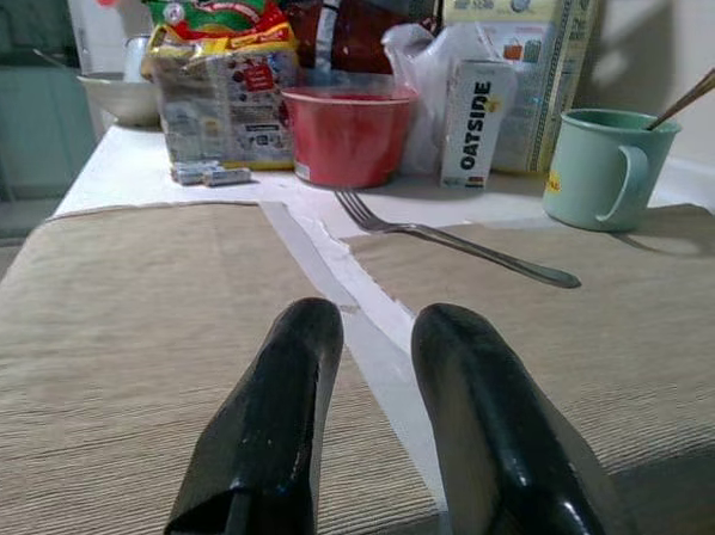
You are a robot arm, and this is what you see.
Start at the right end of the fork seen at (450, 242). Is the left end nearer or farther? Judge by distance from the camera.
Farther
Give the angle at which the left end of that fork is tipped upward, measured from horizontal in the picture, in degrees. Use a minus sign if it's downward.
17
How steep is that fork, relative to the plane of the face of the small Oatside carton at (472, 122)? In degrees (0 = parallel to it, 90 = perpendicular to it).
35 degrees
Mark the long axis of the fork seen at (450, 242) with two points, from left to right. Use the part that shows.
(330, 206) and (581, 283)
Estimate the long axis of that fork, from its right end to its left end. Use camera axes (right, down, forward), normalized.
[-0.78, -0.30, 0.55]
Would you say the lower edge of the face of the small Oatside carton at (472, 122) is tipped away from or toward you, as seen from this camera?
Away
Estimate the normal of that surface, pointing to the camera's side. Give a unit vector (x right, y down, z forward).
[-0.05, 0.54, -0.84]
